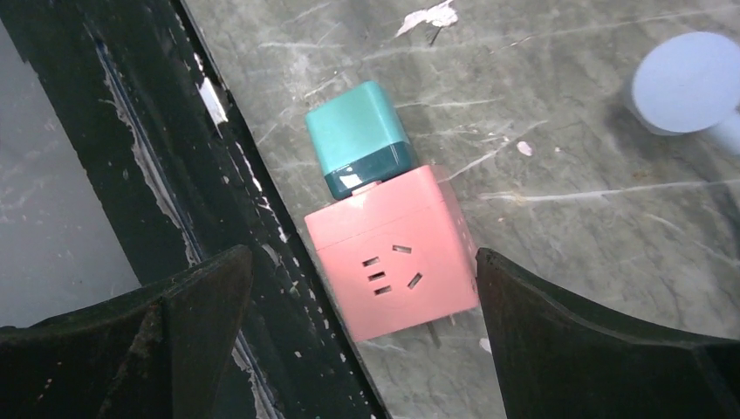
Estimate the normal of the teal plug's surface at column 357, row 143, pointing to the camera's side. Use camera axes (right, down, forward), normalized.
[-0.30, 0.04, -0.95]

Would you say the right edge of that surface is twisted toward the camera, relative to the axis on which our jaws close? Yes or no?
Yes.

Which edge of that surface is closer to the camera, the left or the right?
Right.

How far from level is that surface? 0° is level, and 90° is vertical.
5°.

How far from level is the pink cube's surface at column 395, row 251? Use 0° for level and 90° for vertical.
2°.

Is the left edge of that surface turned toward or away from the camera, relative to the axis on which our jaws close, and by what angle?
13° away.

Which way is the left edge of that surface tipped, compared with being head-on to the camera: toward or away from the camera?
Away.

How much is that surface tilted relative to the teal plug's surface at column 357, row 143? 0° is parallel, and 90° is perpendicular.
4°.

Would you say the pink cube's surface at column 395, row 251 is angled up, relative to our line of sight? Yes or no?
No.

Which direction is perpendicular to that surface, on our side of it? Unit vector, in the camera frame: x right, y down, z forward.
[-0.25, 0.08, -0.96]

